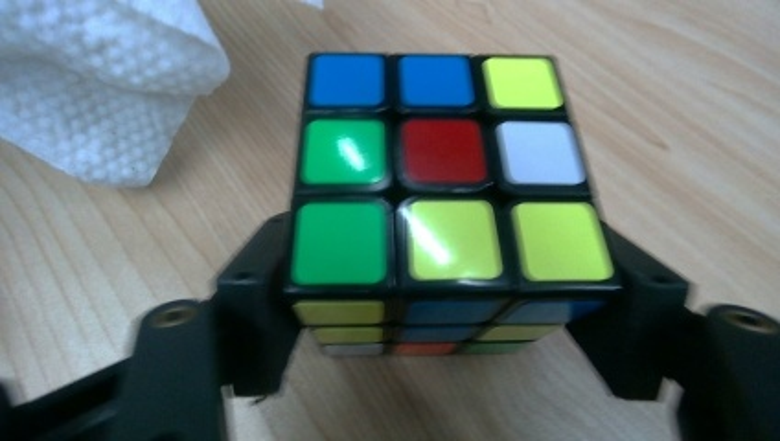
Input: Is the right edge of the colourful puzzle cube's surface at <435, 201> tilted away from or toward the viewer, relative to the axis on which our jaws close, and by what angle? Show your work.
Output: Normal (right, down, forward): [0.03, -0.44, -0.90]
Line between the fingertips: [1.00, 0.01, 0.01]
Result: 1° away
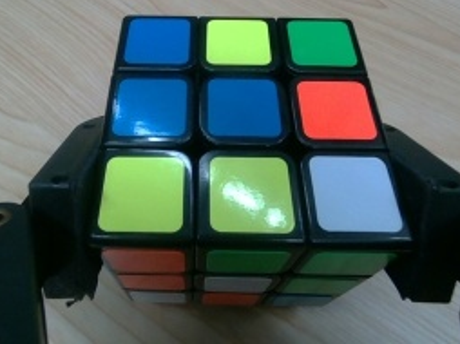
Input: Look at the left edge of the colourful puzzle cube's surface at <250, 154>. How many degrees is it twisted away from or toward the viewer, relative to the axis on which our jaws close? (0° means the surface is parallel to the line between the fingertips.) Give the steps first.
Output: Normal (right, down, forward): [0.07, -0.43, -0.90]
Line between the fingertips: [1.00, 0.00, 0.10]
Result: 1° away
